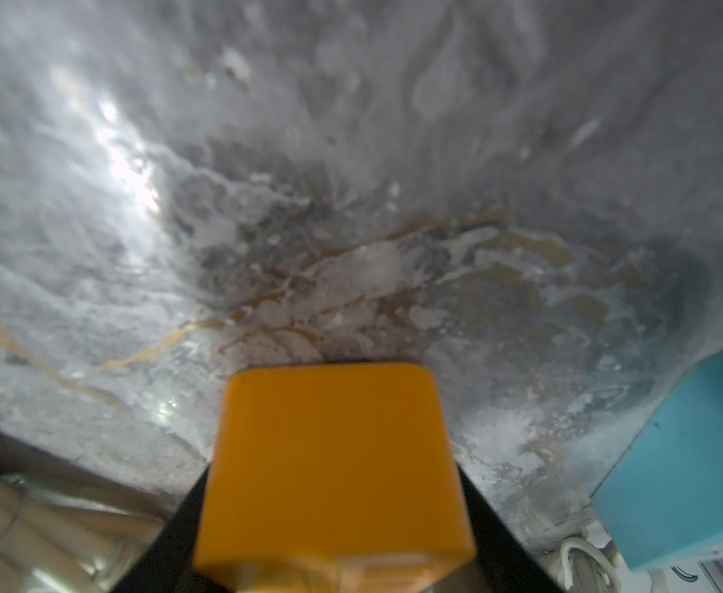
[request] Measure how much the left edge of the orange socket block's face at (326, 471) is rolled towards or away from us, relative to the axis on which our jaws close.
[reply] towards by 2 degrees
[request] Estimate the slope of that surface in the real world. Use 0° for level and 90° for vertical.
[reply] 78 degrees
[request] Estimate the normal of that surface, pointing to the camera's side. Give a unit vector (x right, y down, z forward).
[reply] x=0.09, y=-0.52, z=-0.85
